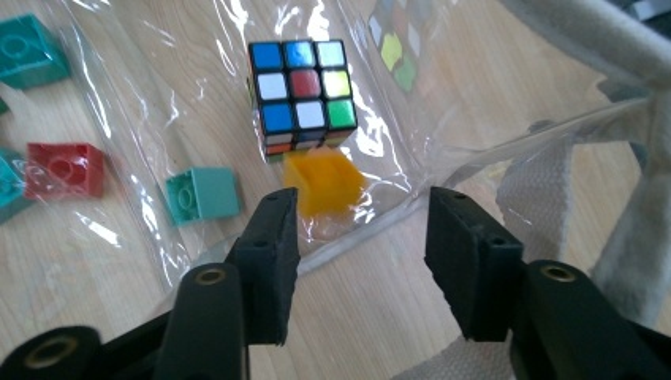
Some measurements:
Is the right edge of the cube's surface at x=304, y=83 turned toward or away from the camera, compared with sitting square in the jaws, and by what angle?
away by 13°
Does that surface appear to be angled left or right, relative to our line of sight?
right
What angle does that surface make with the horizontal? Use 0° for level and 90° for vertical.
1°
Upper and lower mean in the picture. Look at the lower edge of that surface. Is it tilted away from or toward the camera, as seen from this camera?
toward
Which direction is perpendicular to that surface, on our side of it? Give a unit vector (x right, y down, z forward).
(0.23, -0.13, -0.96)
